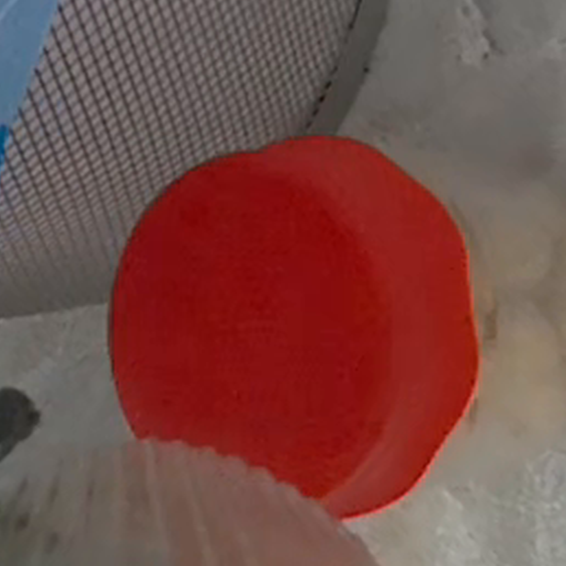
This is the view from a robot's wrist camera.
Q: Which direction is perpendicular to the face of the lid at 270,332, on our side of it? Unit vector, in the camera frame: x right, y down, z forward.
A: [-0.43, 0.02, -0.90]
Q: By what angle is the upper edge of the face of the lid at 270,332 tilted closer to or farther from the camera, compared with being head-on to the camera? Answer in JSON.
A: {"direction": "closer", "degrees": 3}
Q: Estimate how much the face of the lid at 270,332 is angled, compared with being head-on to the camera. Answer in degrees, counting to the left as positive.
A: 26
